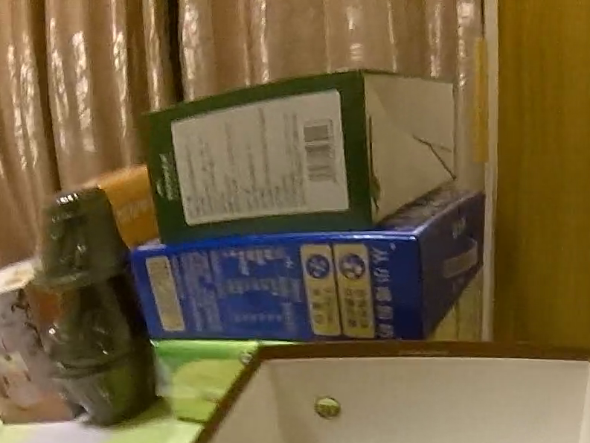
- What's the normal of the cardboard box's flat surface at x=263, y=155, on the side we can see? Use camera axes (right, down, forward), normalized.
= (-0.46, 0.24, -0.86)
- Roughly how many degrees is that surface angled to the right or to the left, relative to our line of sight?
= left by 31 degrees
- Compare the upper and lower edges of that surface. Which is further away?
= lower
